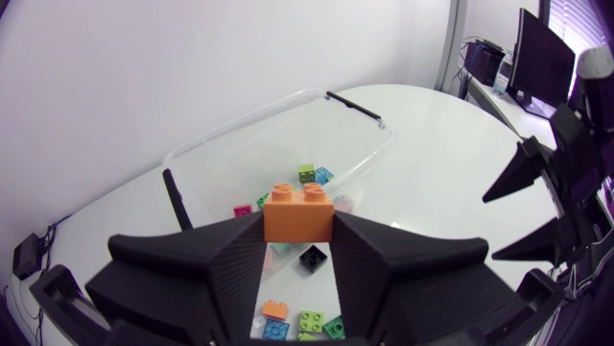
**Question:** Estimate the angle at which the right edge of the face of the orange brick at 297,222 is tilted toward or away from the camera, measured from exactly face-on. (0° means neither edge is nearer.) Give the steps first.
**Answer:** Normal (right, down, forward): [0.06, 0.19, -0.98]
Result: 1° away

